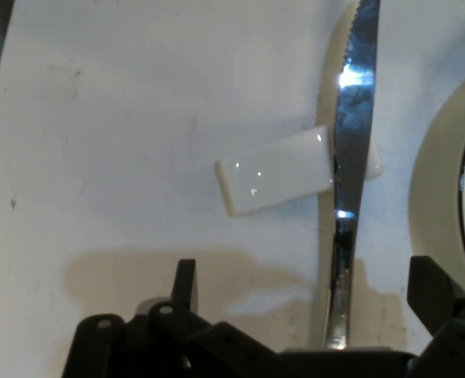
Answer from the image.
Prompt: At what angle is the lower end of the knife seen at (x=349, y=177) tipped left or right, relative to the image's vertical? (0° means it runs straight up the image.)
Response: 4 degrees left

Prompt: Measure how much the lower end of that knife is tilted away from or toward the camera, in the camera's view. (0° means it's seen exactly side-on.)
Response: 1 degree away

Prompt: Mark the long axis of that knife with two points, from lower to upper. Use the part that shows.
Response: (x=337, y=349) and (x=363, y=0)

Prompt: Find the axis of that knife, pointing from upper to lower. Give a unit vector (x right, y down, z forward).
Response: (-0.06, 1.00, 0.06)

